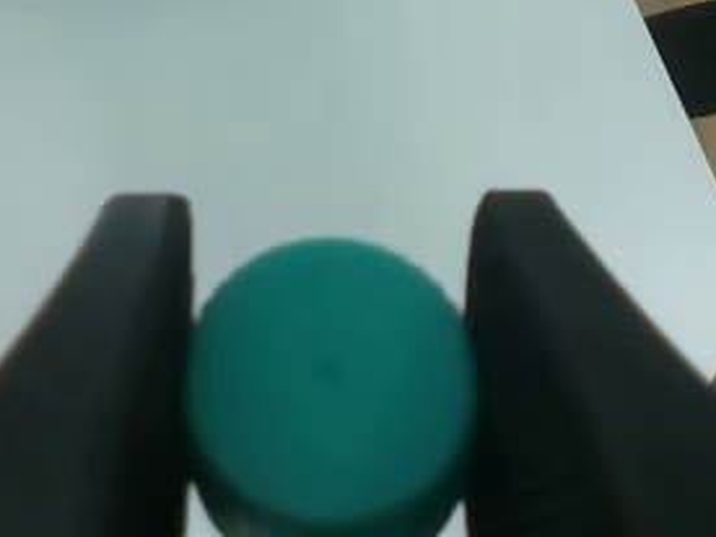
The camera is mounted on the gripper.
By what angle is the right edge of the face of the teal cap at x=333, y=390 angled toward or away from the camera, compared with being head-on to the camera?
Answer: Away by 4 degrees
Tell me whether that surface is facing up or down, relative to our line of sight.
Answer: Up
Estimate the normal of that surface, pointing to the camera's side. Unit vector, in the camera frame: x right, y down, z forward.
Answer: (0.08, -0.50, -0.86)
